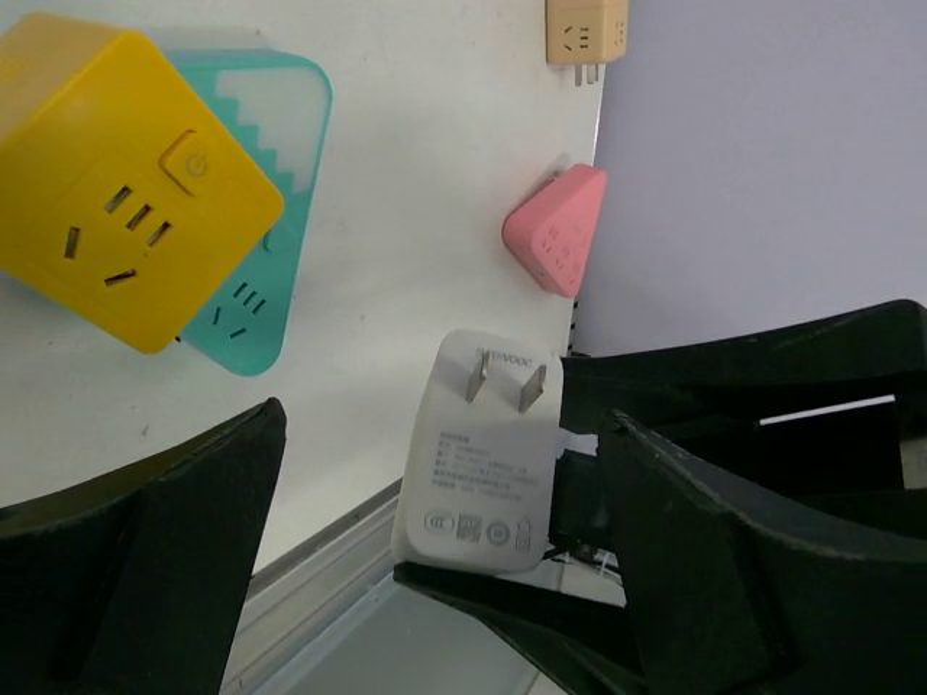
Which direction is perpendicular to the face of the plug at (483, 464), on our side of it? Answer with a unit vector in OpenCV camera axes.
(0.21, -0.35, -0.91)
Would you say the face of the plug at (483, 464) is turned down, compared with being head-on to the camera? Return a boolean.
false
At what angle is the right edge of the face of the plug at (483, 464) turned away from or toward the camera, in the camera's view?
14° away
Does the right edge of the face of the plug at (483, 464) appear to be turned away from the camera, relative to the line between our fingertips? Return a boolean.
true
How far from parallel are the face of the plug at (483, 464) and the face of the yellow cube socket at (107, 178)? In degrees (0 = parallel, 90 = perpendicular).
59°
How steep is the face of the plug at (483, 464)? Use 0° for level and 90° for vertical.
58°
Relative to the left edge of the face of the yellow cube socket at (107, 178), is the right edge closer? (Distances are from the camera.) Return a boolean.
false
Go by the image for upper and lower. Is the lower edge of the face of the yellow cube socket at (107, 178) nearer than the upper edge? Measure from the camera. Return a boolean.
false
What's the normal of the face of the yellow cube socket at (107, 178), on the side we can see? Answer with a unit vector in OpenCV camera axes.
(0.75, 0.38, -0.54)
